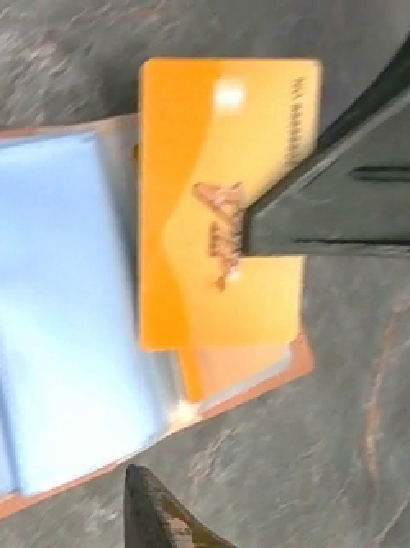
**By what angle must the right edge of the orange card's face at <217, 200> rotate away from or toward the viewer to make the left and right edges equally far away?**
Turn it toward the viewer by 19°.

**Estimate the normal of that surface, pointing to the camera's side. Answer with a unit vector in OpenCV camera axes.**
[0.32, 0.14, -0.94]

